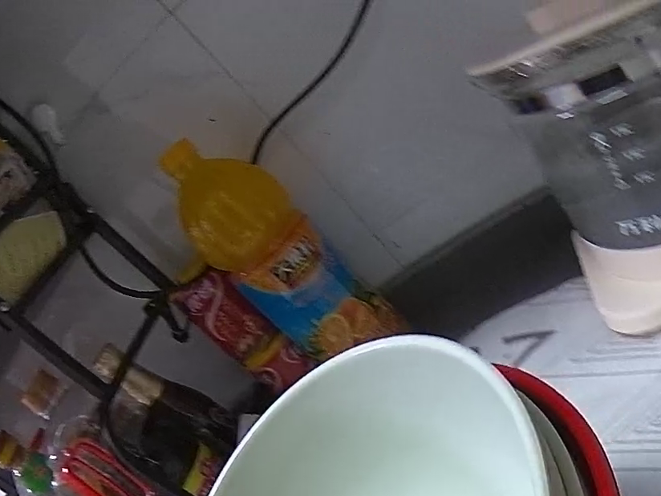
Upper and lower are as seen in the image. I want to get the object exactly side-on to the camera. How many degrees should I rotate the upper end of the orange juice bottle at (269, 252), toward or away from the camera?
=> Turn it 4° away from the camera
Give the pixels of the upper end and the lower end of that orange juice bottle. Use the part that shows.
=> (170, 147) and (372, 358)
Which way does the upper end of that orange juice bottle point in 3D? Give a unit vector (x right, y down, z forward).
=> (-0.67, -0.73, -0.14)
